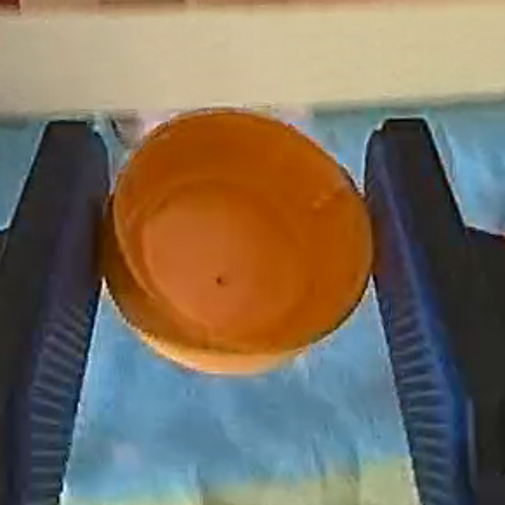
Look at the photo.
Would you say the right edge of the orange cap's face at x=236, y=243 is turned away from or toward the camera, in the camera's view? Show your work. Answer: Normal (right, down, forward): (0.19, -0.29, -0.94)
Result: away from the camera
